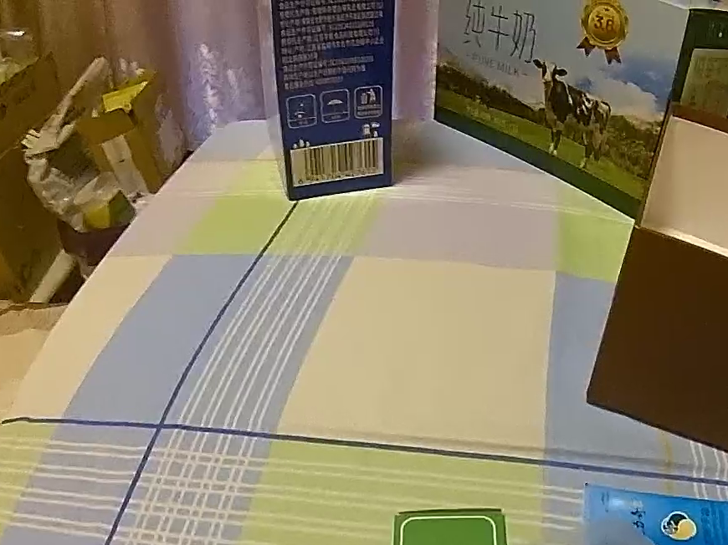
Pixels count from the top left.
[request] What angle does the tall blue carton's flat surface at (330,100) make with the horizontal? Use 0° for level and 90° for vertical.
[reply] 90 degrees
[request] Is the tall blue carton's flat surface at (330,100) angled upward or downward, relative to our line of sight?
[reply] downward
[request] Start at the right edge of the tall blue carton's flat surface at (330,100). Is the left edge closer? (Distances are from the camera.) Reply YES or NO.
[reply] YES
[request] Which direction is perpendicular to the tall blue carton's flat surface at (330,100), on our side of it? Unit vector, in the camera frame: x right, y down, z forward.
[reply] x=0.22, y=0.55, z=-0.81
